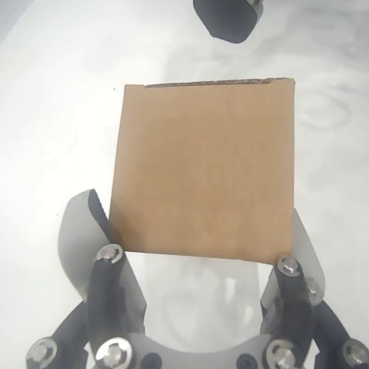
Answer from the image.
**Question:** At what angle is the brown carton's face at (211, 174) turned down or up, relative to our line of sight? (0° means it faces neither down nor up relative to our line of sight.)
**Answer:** Up by 14 deg

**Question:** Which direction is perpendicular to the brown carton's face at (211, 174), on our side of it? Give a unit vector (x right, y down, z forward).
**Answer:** x=-0.20, y=-0.20, z=-0.96

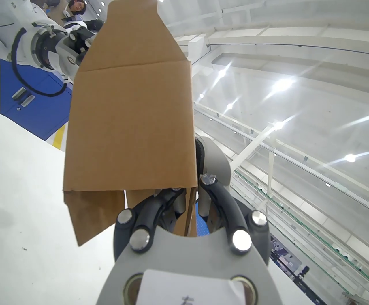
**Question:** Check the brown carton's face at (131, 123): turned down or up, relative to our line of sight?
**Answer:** Up

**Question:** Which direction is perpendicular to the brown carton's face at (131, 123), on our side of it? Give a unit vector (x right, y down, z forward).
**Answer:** x=-0.05, y=-0.08, z=-1.00

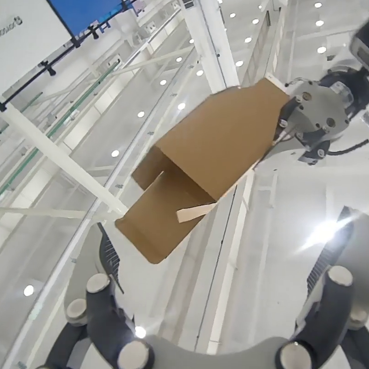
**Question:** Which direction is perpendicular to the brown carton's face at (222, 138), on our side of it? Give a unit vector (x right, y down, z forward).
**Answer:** x=0.01, y=-0.37, z=-0.93

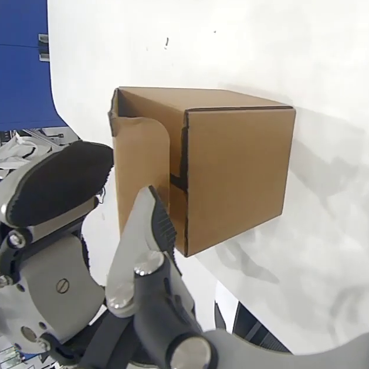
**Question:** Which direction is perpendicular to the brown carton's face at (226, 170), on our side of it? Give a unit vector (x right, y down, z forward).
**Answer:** x=0.50, y=0.35, z=-0.79

